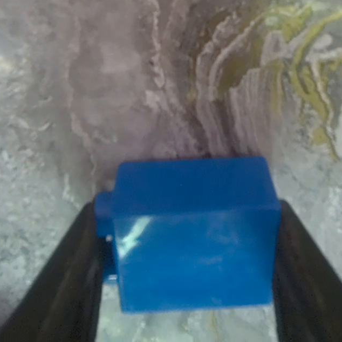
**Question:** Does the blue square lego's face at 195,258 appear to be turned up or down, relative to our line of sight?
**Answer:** down

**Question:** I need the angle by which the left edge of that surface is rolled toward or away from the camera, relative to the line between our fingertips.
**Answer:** 0°

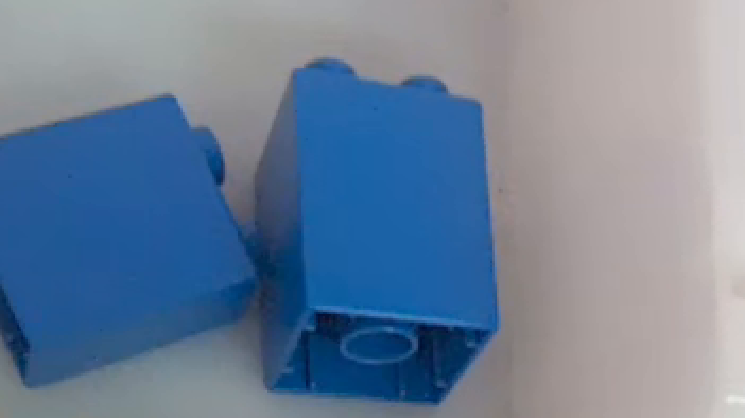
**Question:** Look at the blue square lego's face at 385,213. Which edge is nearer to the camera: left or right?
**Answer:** the left edge

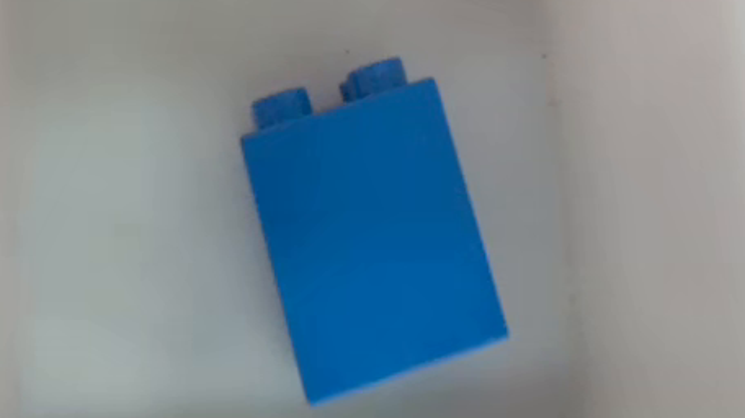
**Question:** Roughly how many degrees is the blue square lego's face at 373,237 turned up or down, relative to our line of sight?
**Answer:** down by 3°

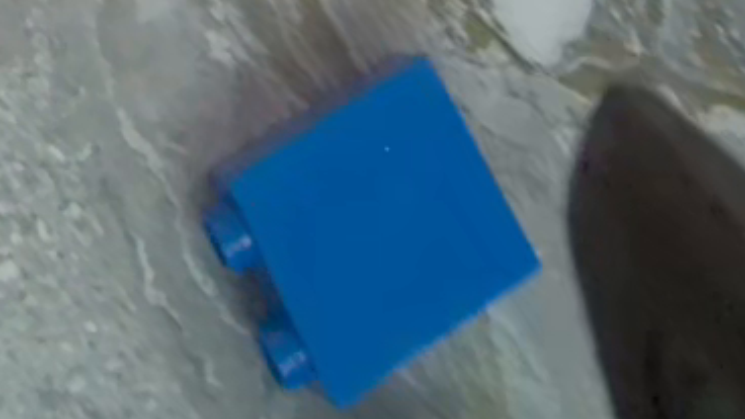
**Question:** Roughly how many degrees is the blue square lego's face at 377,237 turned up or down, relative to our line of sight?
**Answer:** down by 4°

